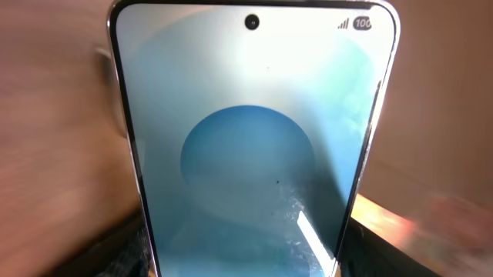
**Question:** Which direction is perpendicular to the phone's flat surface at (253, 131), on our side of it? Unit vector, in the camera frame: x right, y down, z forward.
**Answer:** (-0.02, 0.37, -0.93)

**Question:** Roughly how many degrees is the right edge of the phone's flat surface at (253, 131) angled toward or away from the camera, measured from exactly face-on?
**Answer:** 0°

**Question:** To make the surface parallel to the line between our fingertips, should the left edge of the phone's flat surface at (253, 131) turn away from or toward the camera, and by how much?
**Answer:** turn it 1° toward the camera

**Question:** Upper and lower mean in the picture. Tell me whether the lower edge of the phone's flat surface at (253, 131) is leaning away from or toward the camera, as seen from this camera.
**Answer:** away from the camera

